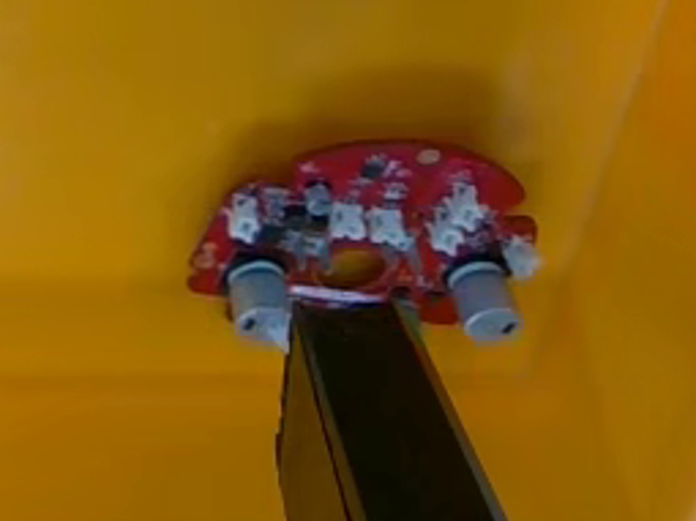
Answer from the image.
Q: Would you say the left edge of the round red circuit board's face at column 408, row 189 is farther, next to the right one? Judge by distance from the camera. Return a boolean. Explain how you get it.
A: Normal (right, down, forward): [0.20, 0.80, -0.56]
Result: false
